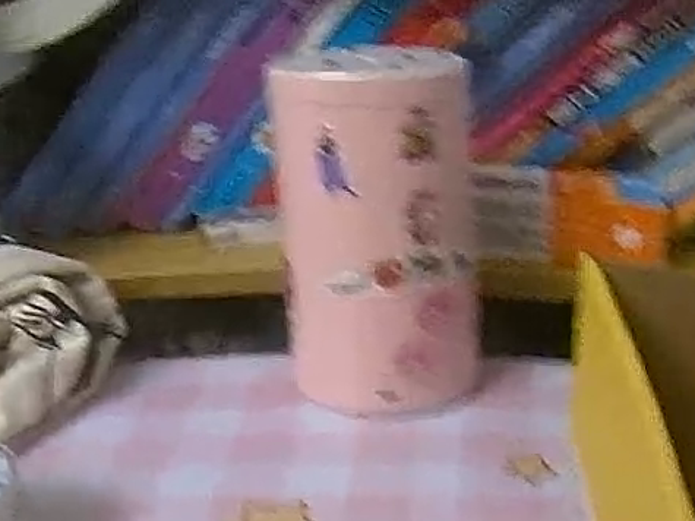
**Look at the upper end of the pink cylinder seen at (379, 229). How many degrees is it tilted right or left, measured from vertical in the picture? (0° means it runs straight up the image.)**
4° left.

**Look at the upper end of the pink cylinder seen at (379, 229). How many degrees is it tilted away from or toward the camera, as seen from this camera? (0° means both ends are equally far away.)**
18° toward.

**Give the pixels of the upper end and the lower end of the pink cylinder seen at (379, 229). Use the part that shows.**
(364, 46) and (391, 415)

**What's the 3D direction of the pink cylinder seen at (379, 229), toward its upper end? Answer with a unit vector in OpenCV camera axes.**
[-0.07, -0.94, -0.33]

